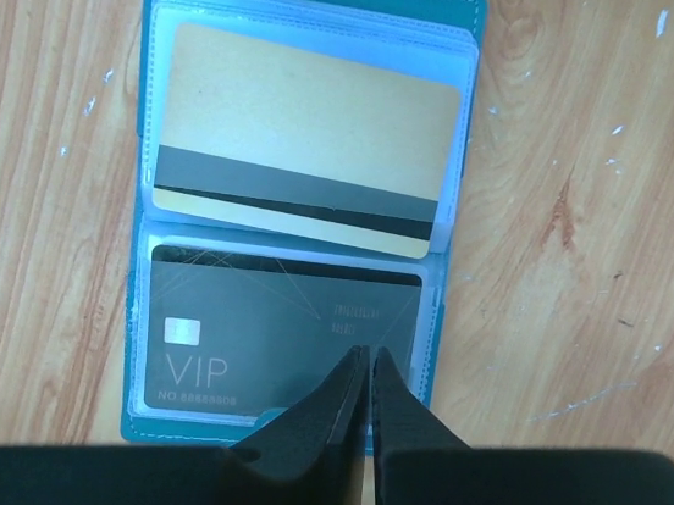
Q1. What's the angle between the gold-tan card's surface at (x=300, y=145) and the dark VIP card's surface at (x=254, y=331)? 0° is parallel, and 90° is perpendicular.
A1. 0 degrees

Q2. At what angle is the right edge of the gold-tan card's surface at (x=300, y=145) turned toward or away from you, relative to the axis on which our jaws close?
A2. Away by 6 degrees

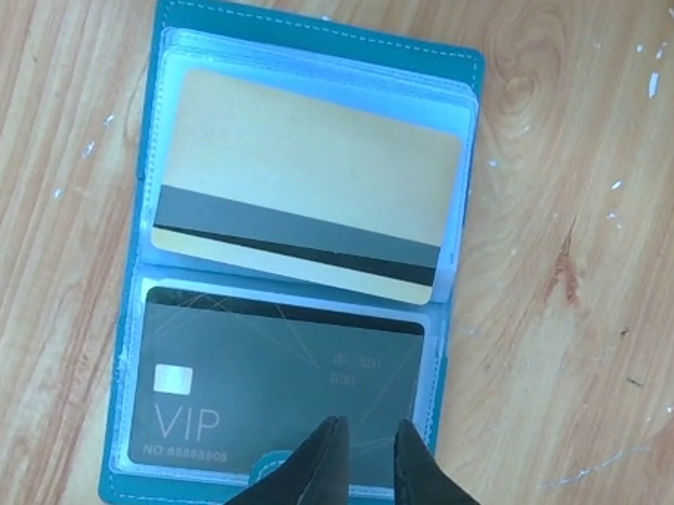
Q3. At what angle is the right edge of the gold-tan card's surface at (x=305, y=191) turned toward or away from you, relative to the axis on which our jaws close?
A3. Away by 9 degrees

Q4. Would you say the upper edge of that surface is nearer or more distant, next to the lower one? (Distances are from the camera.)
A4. More distant

